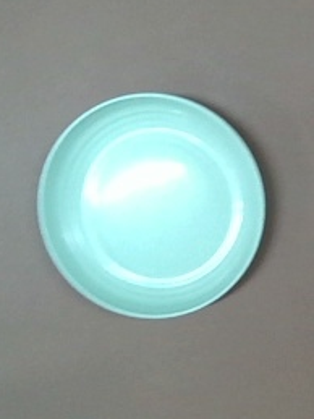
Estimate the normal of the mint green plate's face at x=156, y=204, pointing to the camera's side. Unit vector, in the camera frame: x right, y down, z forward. [-0.26, 0.07, -0.96]
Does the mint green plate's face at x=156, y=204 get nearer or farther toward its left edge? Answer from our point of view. farther
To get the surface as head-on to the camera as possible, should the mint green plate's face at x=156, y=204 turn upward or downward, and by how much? turn it up by 4 degrees
